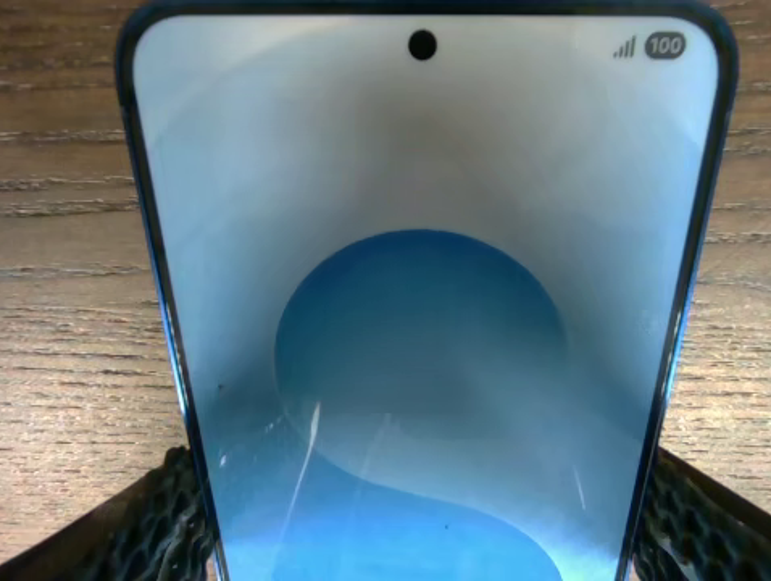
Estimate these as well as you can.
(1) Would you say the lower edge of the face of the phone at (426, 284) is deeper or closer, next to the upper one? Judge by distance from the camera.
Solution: Deeper
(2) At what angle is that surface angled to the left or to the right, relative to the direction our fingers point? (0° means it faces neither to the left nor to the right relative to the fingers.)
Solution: Left by 1 degree
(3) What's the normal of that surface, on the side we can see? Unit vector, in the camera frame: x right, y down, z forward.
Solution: [-0.09, 0.37, -0.92]
